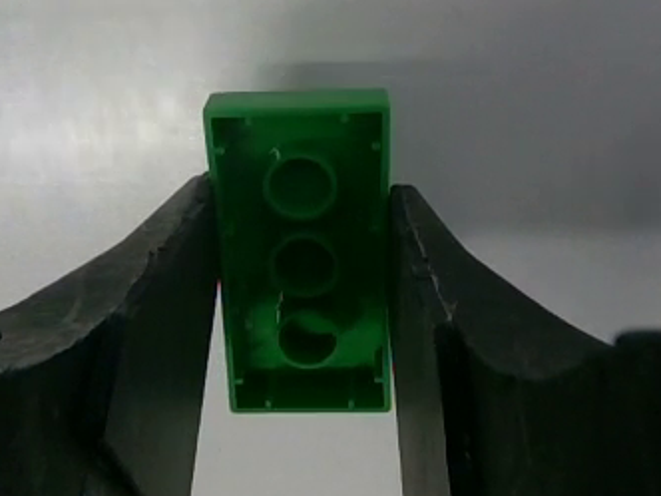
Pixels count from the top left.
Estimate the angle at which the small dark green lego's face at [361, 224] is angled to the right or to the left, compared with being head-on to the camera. 0 degrees.
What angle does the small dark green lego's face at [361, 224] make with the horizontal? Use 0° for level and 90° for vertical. 4 degrees.
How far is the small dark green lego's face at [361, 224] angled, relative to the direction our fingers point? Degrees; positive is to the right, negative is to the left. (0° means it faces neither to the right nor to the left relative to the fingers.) -1
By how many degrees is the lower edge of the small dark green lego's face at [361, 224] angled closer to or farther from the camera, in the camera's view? Farther by 25 degrees.
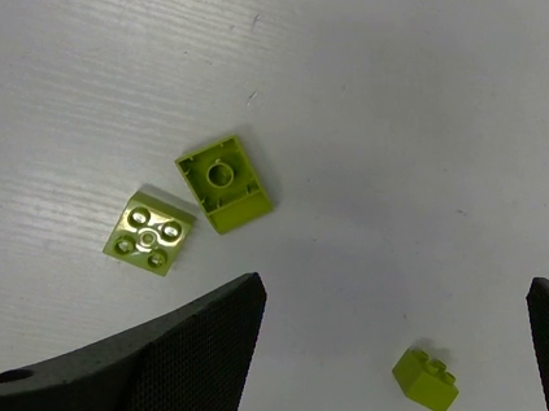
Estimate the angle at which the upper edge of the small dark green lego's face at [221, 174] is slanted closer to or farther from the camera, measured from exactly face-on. Closer by 5 degrees.
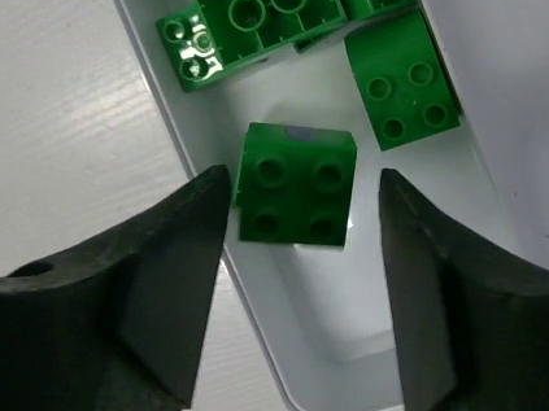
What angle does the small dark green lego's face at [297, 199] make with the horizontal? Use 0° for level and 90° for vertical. 15 degrees.
